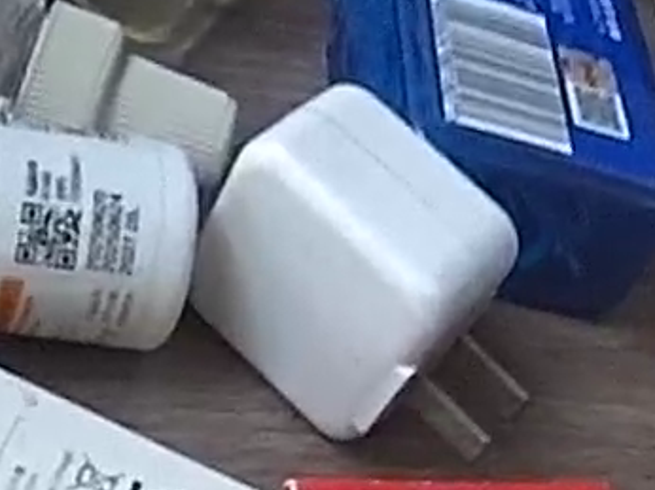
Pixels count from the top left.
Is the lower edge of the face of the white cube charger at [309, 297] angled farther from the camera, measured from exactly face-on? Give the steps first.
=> Normal (right, down, forward): (-0.55, 0.44, -0.71)
Result: yes
